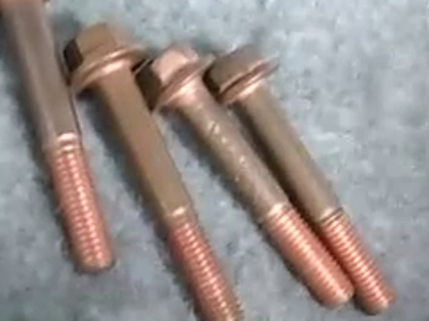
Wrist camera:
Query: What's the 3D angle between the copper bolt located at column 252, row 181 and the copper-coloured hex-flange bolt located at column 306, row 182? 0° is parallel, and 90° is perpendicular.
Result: 6 degrees
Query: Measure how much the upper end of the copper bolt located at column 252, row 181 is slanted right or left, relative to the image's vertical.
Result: 37 degrees left
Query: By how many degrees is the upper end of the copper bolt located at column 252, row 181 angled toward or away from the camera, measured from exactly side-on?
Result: 5 degrees toward
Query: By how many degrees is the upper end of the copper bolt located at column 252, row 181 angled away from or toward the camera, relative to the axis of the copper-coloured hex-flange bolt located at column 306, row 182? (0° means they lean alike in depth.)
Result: 5 degrees toward
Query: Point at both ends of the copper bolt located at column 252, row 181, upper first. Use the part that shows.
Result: column 157, row 54 and column 343, row 303
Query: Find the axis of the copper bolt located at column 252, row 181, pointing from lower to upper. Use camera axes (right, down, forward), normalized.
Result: [-0.61, -0.79, -0.04]
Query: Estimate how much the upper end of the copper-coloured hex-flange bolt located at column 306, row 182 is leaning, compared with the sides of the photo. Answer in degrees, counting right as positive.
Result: -33
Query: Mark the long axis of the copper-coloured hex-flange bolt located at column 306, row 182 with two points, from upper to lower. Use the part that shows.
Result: column 224, row 54 and column 388, row 307
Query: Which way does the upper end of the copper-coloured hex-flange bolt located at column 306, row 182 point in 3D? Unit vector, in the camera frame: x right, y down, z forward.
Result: [-0.56, -0.83, 0.05]
